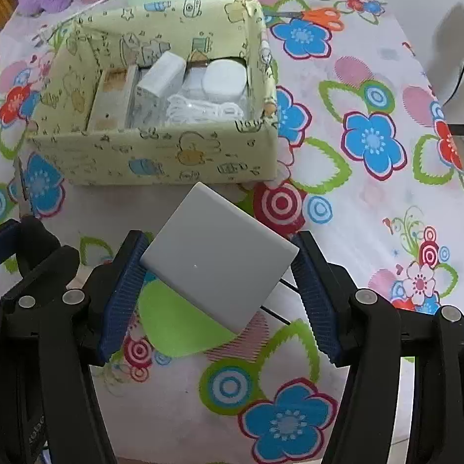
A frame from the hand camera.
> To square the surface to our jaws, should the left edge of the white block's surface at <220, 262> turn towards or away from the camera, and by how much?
Turn it towards the camera by 3 deg
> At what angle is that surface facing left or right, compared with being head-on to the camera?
Left by 3 deg
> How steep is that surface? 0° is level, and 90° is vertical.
7 deg
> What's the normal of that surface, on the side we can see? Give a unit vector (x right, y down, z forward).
(-0.01, -0.09, -1.00)
